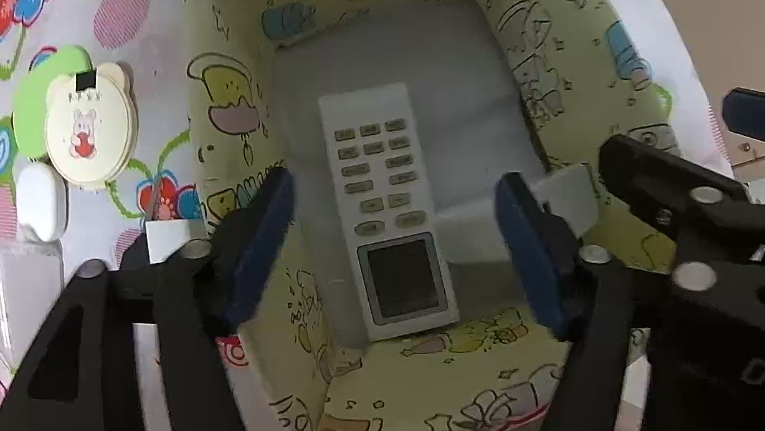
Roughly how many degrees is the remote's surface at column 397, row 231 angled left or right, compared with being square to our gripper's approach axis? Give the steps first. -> Normal (right, down, forward): [0.03, 0.04, -1.00]
Fingers: [0.01, -0.59, 0.81]
Result: 3 degrees right
